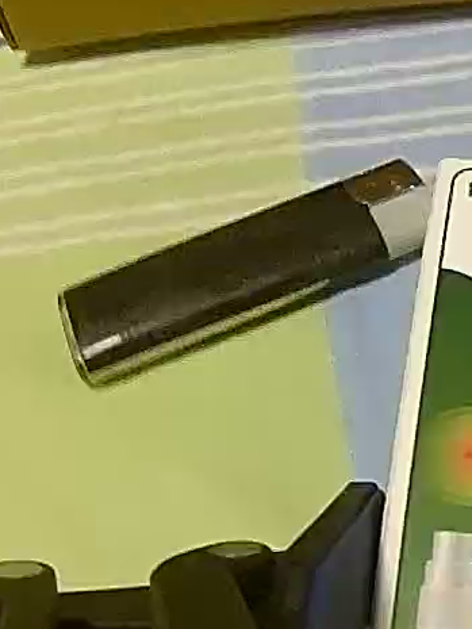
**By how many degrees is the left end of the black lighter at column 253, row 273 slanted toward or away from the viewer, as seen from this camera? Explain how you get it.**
Ends: left column 70, row 353; right column 438, row 196
Axis, right to left (right, down, forward): x=-0.92, y=0.39, z=-0.04
Result: 4 deg toward the viewer.

